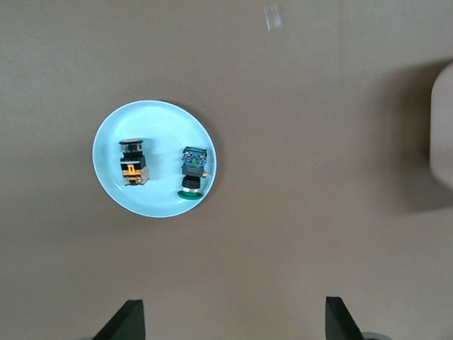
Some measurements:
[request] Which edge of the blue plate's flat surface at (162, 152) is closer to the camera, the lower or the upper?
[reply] the upper edge
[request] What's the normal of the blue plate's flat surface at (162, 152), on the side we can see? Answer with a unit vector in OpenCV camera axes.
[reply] x=-0.01, y=0.28, z=-0.96
